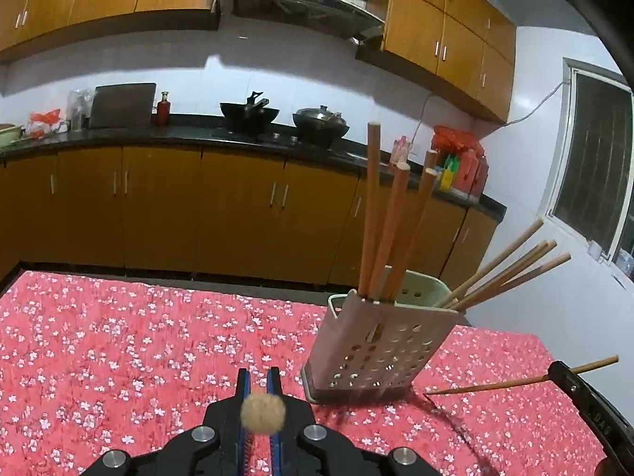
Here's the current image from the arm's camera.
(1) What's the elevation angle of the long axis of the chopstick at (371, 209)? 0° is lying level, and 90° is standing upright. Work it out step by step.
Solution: Ends: upper (373, 122); lower (362, 297)
Axis, lower to upper (right, down, forward): x=-0.02, y=-0.84, z=-0.54
Up: x=0.27, y=-0.90, z=-0.35
Result: 70°.
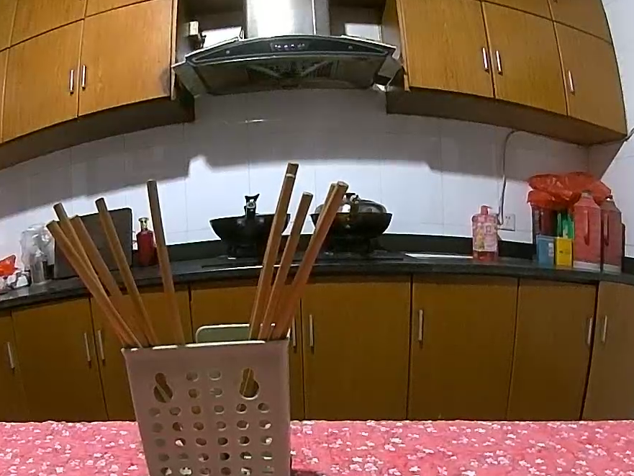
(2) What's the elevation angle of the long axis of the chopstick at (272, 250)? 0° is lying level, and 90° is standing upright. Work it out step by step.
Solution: Ends: lower (252, 339); upper (293, 162)
Axis, upper to lower (right, down, forward): x=-0.25, y=0.96, z=0.15
Up: x=-0.02, y=-1.00, z=0.01
Result: 72°.
